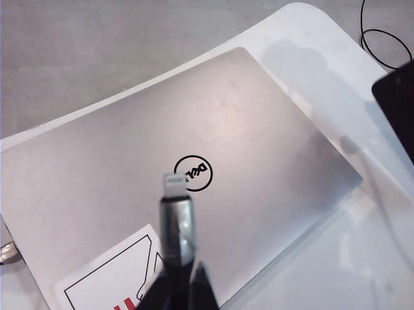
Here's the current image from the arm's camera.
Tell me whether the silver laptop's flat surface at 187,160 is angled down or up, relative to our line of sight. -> up
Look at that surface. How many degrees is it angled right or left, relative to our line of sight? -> 7 deg right
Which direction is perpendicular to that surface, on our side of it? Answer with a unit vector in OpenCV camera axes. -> x=0.18, y=-0.42, z=-0.89
